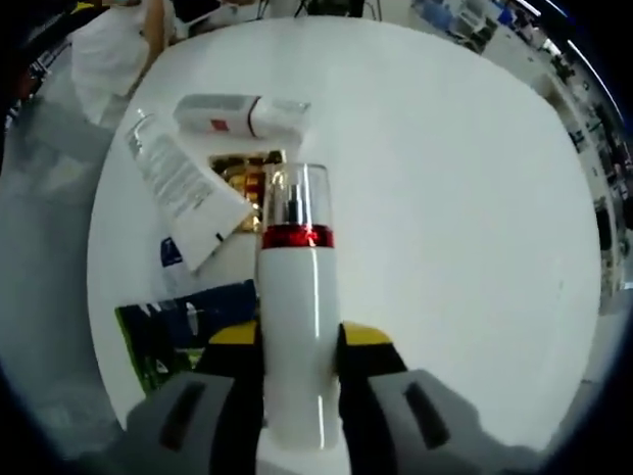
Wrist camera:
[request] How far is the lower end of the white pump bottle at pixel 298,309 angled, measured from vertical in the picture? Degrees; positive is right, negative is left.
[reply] 3
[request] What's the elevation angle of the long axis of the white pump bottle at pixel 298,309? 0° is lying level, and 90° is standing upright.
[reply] 5 degrees
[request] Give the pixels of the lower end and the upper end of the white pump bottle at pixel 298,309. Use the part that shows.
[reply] 307,450 and 292,162
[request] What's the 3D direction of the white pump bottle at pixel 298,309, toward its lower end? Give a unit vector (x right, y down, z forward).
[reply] (0.07, 0.96, -0.26)
